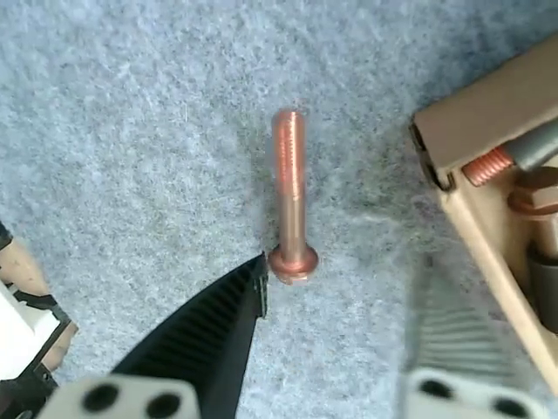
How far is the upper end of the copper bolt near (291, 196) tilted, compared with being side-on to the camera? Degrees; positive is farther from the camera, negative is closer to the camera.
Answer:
-24
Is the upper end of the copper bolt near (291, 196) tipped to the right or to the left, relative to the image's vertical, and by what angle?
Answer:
left by 2°
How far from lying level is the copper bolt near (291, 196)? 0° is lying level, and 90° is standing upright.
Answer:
2°
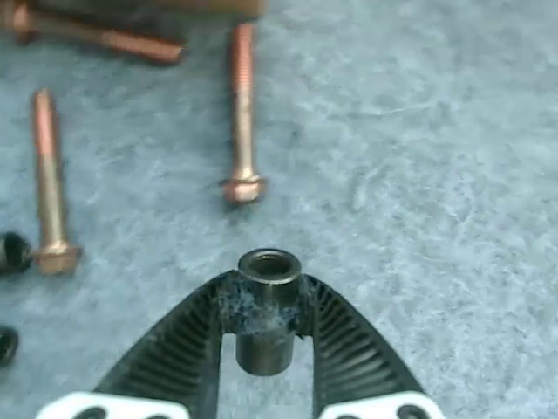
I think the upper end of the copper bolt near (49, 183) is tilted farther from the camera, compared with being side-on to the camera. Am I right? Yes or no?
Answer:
yes
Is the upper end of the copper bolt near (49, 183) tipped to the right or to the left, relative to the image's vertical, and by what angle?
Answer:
left by 4°
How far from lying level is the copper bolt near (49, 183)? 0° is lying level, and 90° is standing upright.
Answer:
4°
